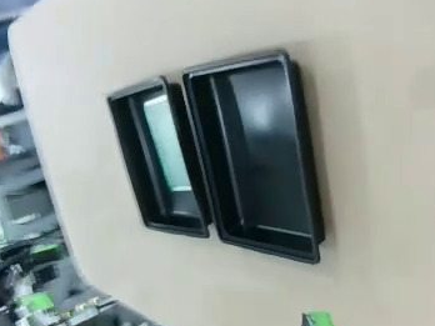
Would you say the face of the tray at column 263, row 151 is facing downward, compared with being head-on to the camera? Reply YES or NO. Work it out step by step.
Normal (right, down, forward): [-0.72, 0.30, -0.62]
Result: YES

